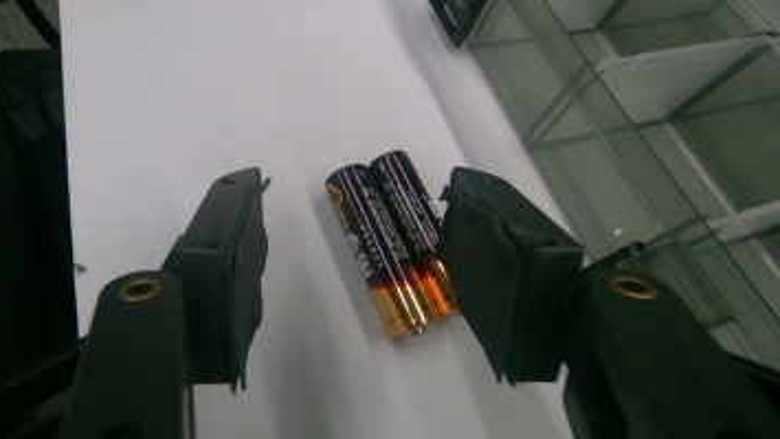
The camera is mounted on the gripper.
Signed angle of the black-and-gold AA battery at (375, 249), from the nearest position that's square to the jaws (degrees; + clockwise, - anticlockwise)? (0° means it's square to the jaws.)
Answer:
-26
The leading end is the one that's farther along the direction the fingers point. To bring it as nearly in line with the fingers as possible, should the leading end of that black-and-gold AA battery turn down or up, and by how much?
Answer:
turn it down by 45°
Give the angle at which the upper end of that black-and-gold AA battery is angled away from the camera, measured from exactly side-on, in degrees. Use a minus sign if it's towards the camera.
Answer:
15
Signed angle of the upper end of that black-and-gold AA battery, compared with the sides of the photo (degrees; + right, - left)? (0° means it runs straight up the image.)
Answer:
-23
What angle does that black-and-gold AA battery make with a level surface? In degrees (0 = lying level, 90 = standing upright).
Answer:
0°
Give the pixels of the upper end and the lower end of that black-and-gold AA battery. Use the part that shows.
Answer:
(342, 168) and (412, 335)
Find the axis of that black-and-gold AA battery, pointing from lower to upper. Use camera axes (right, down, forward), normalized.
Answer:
[-0.38, -0.88, 0.30]
